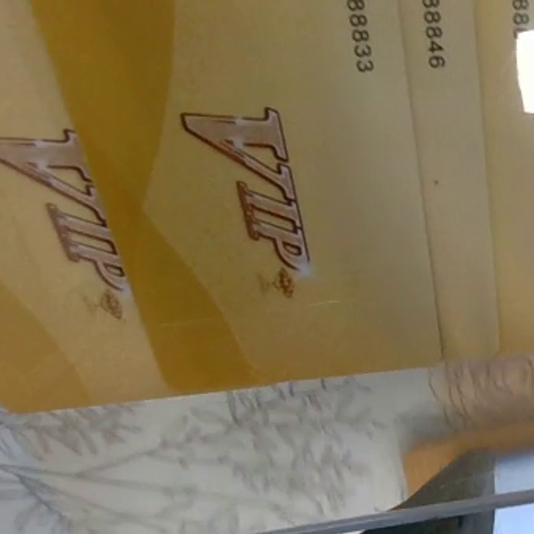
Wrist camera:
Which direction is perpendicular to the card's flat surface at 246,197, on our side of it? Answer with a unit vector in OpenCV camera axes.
[-0.19, 0.29, -0.94]
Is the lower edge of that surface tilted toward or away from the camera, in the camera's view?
away from the camera
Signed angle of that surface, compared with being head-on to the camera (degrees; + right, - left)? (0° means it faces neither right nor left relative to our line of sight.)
-13
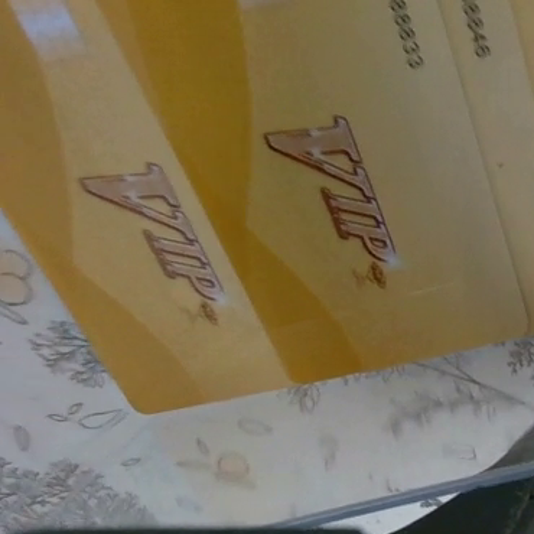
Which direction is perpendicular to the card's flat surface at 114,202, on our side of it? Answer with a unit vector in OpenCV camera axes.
[-0.40, 0.34, -0.85]
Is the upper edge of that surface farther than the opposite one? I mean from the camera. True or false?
false
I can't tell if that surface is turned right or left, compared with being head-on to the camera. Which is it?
left
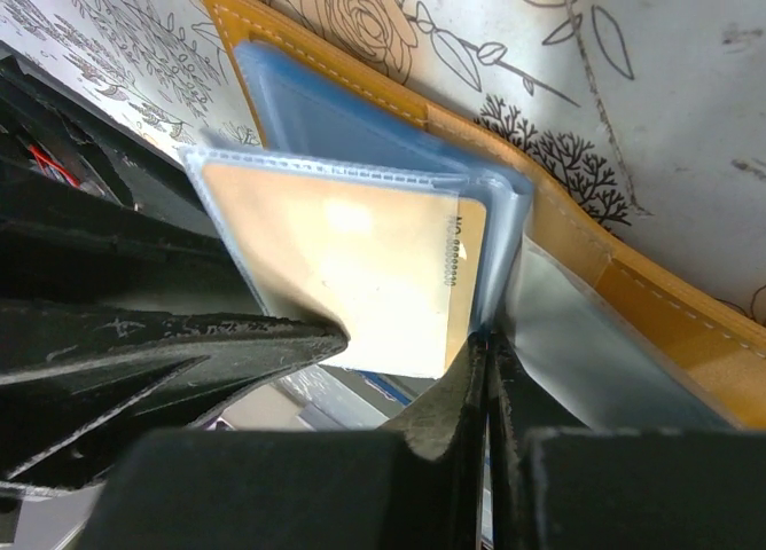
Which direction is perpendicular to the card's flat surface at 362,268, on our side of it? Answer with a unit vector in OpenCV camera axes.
[-0.24, 0.79, -0.56]
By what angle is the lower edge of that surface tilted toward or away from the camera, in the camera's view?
away from the camera by 55°
